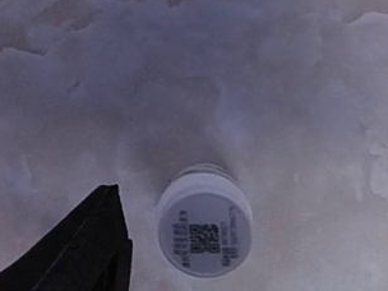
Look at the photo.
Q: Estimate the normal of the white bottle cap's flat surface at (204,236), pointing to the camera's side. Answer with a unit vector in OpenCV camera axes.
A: x=-0.02, y=0.06, z=-1.00
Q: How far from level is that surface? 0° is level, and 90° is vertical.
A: 2 degrees
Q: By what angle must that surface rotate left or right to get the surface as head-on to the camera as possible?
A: 0 degrees
